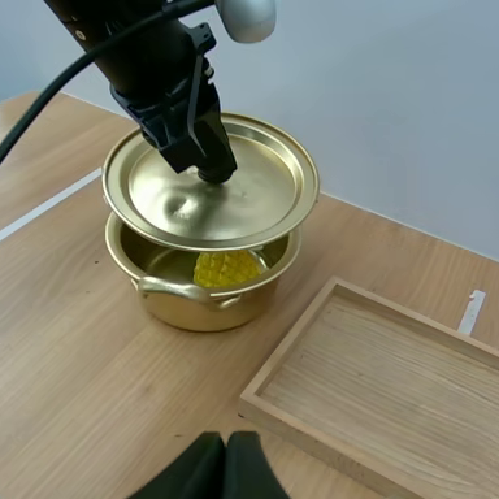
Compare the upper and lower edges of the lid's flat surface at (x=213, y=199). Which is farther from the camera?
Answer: the upper edge
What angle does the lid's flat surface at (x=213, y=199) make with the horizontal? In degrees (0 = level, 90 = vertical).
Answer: 7 degrees
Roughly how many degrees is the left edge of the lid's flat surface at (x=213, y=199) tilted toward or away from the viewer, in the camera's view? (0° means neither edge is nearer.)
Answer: toward the viewer by 2 degrees
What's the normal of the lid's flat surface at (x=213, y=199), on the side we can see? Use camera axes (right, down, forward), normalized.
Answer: [0.07, -0.67, -0.74]
